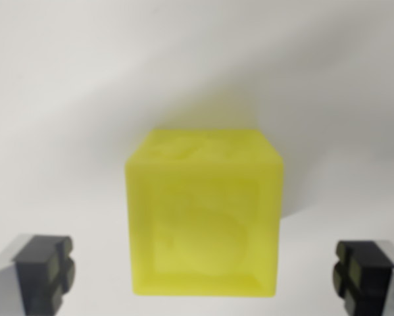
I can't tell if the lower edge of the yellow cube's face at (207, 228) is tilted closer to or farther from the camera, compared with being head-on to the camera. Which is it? Farther from the camera.
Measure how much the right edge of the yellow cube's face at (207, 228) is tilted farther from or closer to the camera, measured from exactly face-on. 1 deg farther from the camera.
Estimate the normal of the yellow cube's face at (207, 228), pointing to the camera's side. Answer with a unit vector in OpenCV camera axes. x=-0.01, y=0.25, z=-0.97
